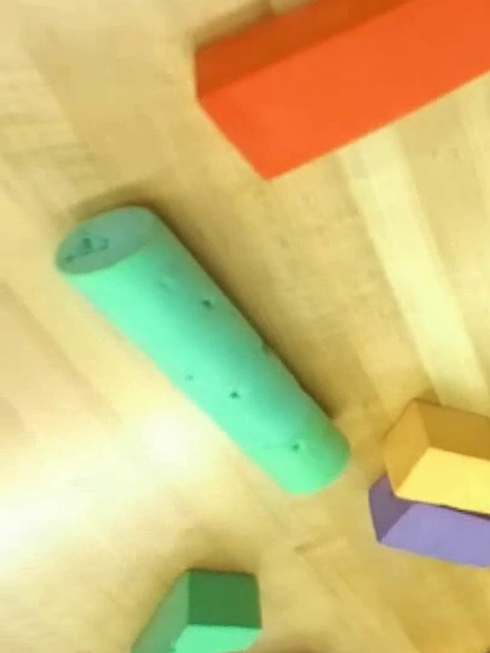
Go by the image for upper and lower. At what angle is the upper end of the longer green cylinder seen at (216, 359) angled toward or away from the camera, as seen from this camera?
toward by 37 degrees
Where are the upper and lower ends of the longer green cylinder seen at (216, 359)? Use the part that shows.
(86, 220) and (331, 480)
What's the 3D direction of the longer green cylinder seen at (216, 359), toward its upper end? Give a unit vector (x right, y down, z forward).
(-0.49, -0.66, -0.58)
